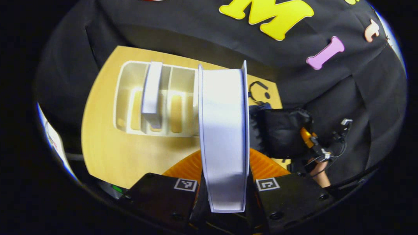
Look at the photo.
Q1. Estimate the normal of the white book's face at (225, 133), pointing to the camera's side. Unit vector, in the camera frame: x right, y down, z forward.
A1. x=-0.09, y=0.01, z=-1.00

